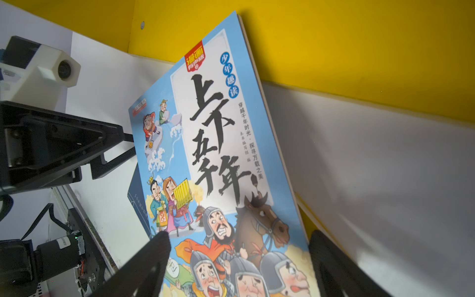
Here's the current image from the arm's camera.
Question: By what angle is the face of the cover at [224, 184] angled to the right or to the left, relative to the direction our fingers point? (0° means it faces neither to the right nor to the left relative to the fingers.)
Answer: 35° to the left

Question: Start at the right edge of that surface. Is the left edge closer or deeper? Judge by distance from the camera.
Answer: Deeper

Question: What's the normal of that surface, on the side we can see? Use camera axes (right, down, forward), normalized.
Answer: x=-0.53, y=0.02, z=-0.85

